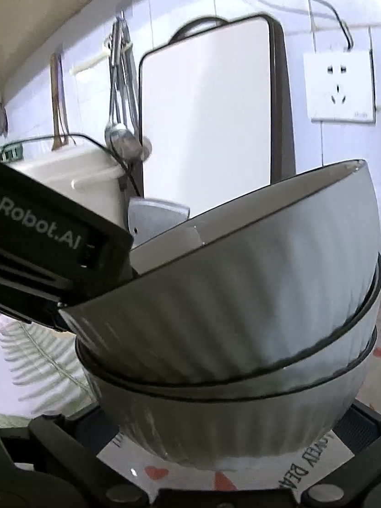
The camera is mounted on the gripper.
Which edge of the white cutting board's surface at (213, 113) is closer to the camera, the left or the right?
The right edge.

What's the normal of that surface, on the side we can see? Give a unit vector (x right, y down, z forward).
x=-0.72, y=0.19, z=-0.67

